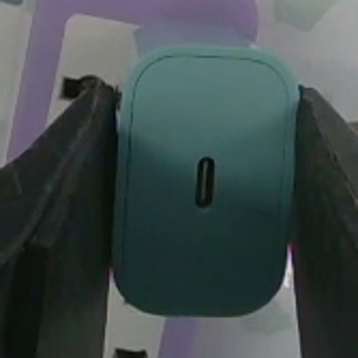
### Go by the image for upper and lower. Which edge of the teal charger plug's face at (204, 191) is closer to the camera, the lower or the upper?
Upper.

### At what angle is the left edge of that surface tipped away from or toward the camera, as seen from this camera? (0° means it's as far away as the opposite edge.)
5° toward.

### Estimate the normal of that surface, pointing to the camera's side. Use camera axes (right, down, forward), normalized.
x=0.05, y=0.23, z=-0.97

